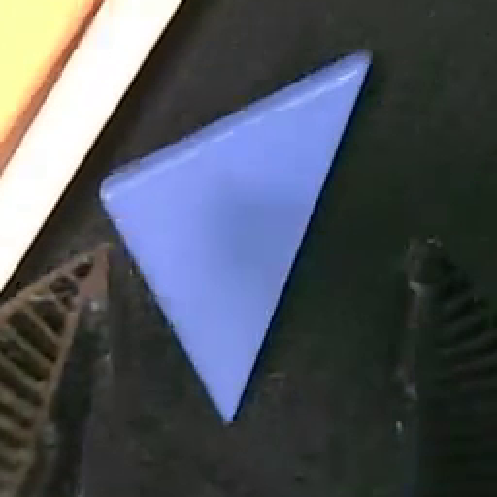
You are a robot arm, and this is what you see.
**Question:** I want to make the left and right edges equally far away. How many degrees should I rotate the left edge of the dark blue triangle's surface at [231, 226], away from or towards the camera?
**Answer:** turn it away from the camera by 4°

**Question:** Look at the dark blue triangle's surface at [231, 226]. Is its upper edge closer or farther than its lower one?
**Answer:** closer

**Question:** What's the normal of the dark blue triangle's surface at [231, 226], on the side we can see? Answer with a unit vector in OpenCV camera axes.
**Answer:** (0.08, 0.41, -0.91)

